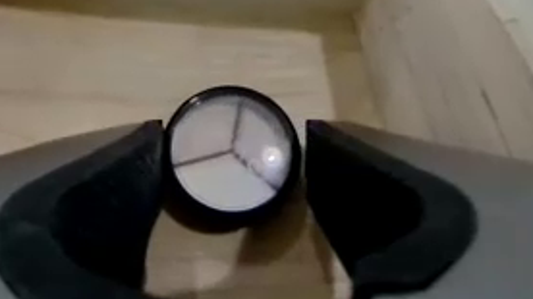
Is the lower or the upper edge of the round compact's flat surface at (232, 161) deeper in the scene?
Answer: Upper
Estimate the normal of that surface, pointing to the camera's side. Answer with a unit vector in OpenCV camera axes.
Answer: x=0.16, y=-0.23, z=-0.96
